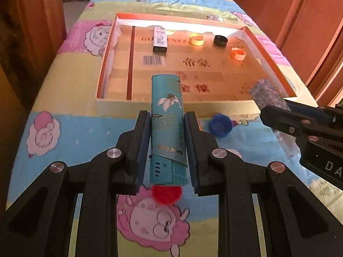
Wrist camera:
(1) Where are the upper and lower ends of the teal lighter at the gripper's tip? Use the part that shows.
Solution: [166, 74] and [169, 186]
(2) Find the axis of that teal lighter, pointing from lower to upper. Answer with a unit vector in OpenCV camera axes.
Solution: x=-0.03, y=-0.95, z=0.31
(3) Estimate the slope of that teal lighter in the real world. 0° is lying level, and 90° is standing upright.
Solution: 12°.
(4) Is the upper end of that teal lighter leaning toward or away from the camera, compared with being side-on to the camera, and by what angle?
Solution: Away from the camera by 19°.
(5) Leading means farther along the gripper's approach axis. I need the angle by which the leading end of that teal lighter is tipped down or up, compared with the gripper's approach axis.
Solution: Up by 38°.
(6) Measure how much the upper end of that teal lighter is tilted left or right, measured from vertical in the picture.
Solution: Left by 1°.
